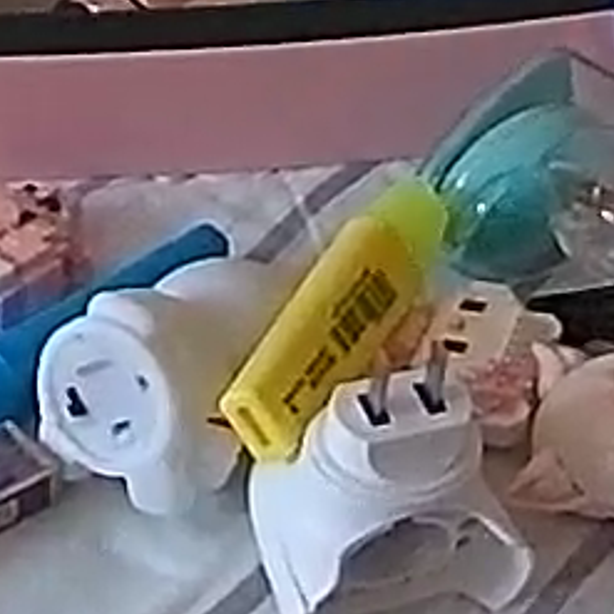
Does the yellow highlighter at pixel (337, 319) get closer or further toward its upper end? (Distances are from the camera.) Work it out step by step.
Ends: upper (436, 187); lower (234, 446)
Axis, lower to upper (right, down, forward): [0.41, -0.53, 0.74]
Result: further
